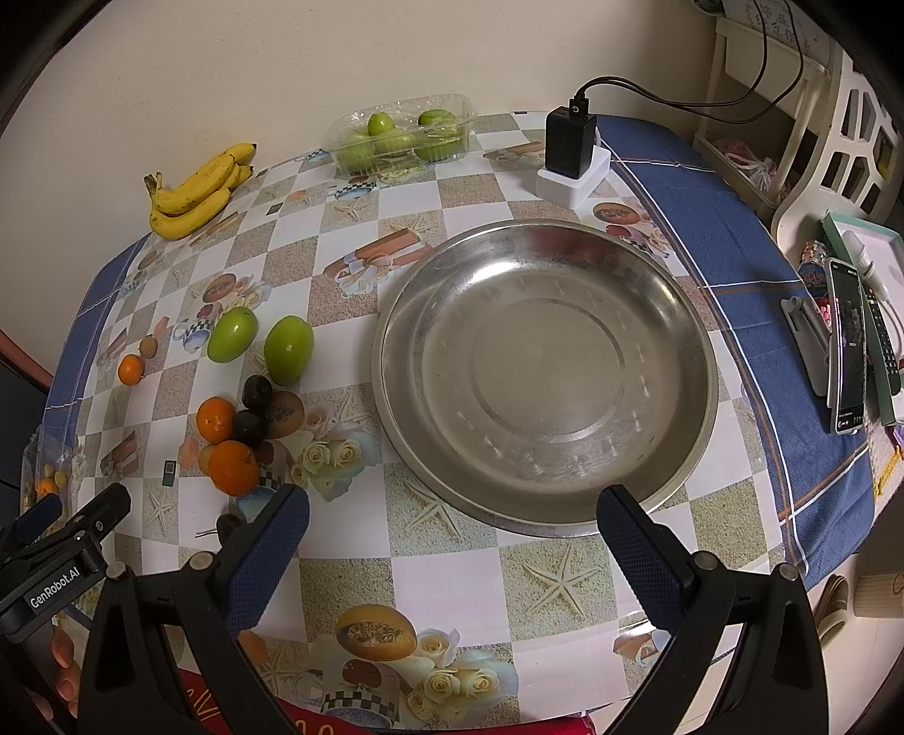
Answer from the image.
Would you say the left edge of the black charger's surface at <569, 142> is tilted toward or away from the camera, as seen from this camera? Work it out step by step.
Normal (right, down, forward): [-0.55, 0.77, -0.31]
Result: Away from the camera

